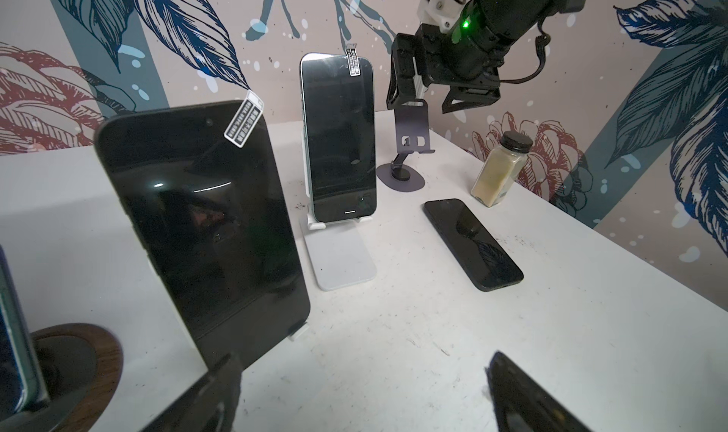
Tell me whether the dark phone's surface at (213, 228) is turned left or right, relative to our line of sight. right
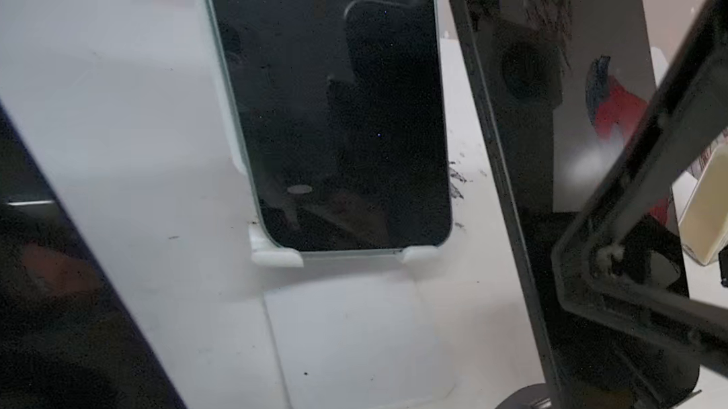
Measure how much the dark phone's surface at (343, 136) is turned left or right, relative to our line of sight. right by 9 degrees
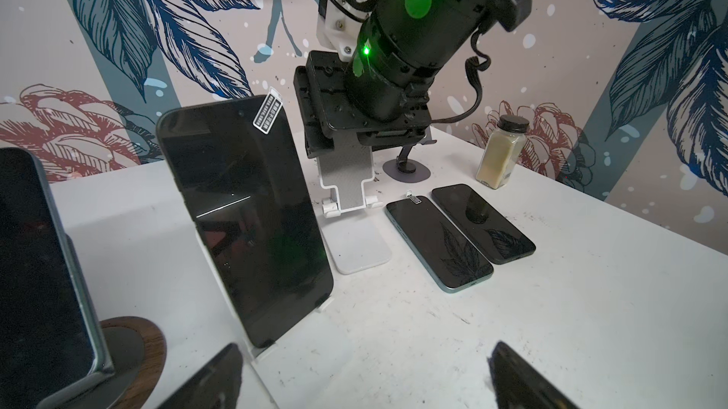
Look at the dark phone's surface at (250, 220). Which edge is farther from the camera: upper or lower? lower
